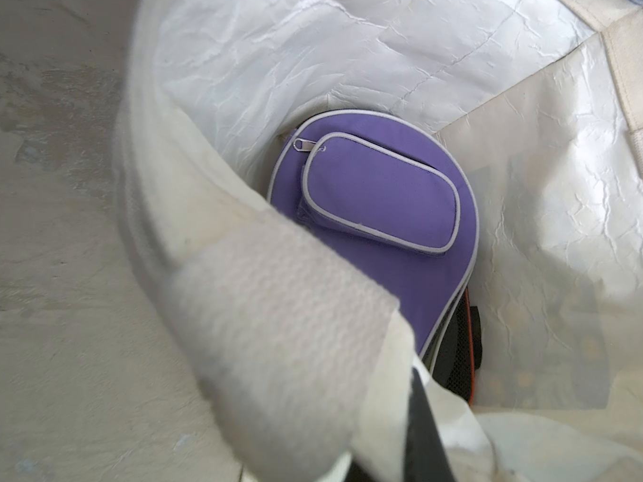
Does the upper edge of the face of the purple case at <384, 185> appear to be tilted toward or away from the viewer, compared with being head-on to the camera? away
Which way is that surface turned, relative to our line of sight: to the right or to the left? right
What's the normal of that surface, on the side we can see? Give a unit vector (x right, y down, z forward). x=0.28, y=-0.11, z=-0.95
